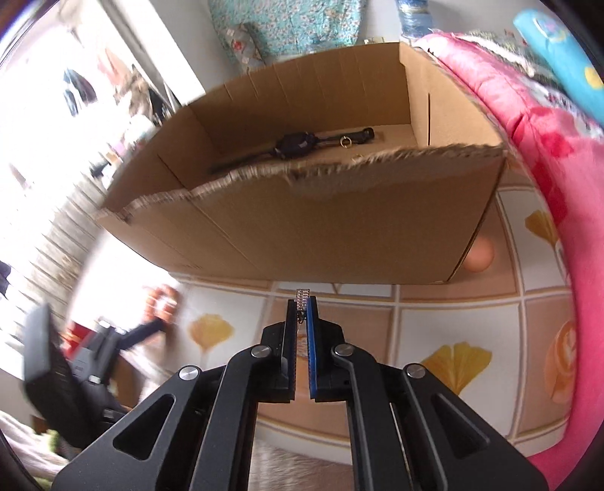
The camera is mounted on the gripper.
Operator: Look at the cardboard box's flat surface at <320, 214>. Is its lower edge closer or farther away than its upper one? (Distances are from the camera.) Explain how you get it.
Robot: Normal (right, down, forward): [-0.18, 0.85, -0.50]
Result: Farther away.
